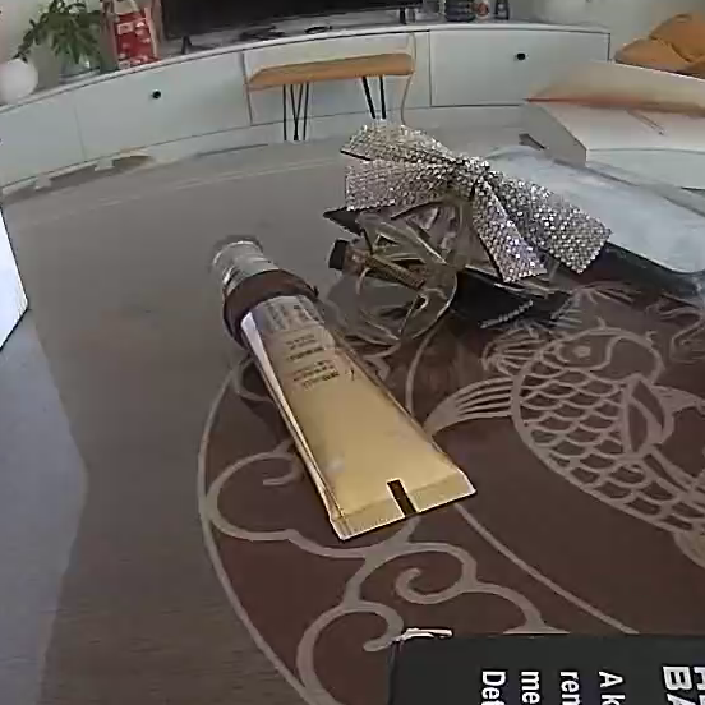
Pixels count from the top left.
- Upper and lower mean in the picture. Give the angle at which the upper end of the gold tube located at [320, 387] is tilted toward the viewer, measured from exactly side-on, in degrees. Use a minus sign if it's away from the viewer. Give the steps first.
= Ends: upper [224, 245]; lower [415, 532]
Axis, lower to upper (right, down, forward): [-0.41, -0.56, 0.72]
Result: -48
